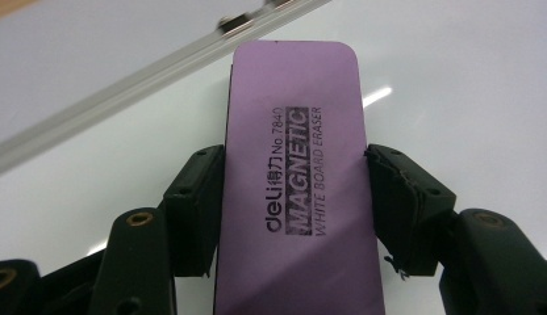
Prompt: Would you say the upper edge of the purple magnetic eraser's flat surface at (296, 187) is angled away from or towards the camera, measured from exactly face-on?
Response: away from the camera

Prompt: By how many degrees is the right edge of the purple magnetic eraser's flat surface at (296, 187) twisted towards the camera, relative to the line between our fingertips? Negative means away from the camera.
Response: 1

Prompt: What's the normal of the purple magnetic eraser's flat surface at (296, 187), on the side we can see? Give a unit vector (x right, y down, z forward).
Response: (0.01, -0.35, -0.94)

